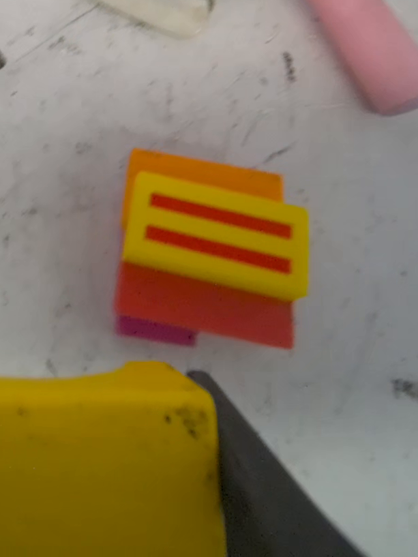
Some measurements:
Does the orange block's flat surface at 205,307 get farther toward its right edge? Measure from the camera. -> yes
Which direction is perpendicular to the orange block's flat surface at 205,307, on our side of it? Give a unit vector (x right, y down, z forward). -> (0.30, -0.01, -0.95)
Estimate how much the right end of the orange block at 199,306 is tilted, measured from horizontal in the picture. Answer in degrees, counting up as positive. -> -14
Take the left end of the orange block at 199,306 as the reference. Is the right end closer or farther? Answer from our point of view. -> farther
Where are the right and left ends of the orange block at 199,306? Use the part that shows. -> 294,329 and 116,286
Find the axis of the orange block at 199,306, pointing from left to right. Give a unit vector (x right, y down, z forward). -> (0.94, 0.17, 0.30)
